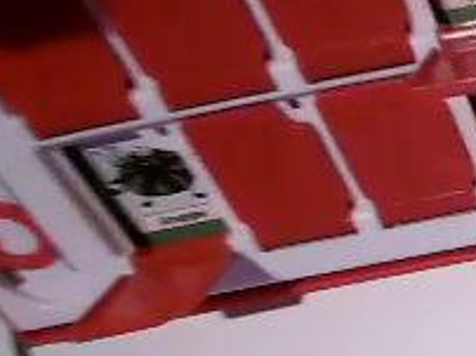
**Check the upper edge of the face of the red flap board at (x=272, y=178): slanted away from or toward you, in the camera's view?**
Toward me

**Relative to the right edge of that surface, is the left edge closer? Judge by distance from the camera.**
No

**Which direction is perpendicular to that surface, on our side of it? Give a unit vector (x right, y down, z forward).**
[-0.33, 0.51, -0.79]

